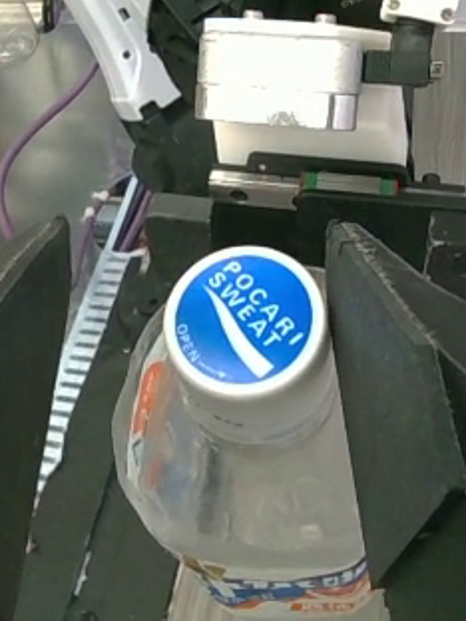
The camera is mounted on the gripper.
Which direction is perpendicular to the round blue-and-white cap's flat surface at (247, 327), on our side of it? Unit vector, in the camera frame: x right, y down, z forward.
x=-0.17, y=-0.38, z=-0.91
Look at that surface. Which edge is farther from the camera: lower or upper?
Upper
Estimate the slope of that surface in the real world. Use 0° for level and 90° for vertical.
8 degrees
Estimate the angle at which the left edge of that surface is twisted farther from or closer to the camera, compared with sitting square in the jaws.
11 degrees farther
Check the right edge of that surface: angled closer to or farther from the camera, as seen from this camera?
Closer
